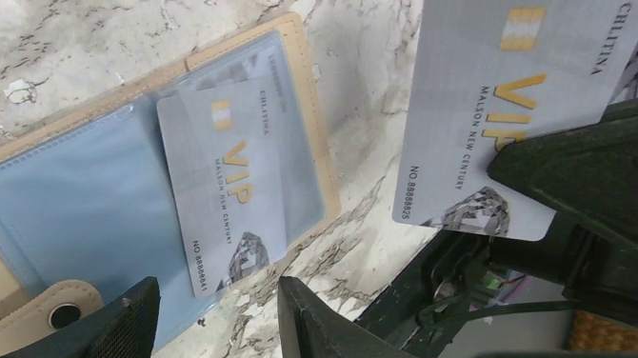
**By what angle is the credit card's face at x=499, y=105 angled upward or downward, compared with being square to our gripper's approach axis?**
Up by 12°.

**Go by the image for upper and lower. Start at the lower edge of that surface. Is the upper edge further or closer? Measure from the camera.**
Closer.

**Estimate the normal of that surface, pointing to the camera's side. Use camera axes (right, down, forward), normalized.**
(-0.24, 0.46, -0.85)

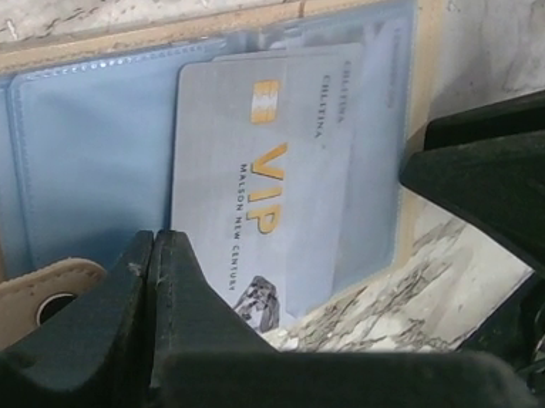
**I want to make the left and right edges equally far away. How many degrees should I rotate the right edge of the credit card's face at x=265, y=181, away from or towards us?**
Turn it towards us by 44°.

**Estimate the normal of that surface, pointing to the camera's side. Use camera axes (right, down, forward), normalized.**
(0.67, 0.32, -0.67)

